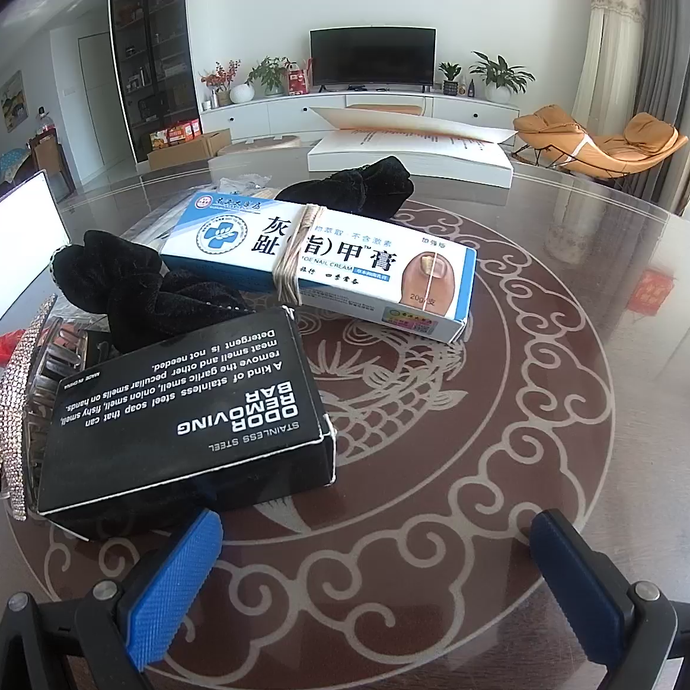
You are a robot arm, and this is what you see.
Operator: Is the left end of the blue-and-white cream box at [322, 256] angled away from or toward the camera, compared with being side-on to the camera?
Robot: away
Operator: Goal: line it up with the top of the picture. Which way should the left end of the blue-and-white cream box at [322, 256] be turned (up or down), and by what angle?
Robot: turn it down by 16 degrees
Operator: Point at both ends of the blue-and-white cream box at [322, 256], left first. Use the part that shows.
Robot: [167, 221] and [474, 308]
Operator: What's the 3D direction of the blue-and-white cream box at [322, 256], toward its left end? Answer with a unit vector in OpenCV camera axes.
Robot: x=-0.95, y=-0.32, z=0.08
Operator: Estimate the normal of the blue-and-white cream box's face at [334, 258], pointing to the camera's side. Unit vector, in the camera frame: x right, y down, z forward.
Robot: x=0.03, y=-0.38, z=-0.92
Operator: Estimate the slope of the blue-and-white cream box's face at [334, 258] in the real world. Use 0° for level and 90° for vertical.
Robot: 23 degrees
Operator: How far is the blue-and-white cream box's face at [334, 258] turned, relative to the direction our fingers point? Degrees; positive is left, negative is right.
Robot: -7
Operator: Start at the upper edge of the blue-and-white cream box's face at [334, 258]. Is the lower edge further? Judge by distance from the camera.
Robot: no
